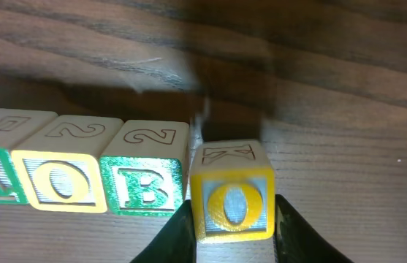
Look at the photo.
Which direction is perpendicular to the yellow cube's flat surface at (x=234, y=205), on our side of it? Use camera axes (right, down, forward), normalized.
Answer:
x=-0.04, y=0.18, z=-0.98
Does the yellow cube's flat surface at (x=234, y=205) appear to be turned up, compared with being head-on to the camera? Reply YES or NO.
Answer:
NO
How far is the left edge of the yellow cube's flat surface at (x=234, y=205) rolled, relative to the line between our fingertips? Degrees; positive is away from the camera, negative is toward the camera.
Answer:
-4
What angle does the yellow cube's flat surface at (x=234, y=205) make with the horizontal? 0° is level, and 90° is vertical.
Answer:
18°.
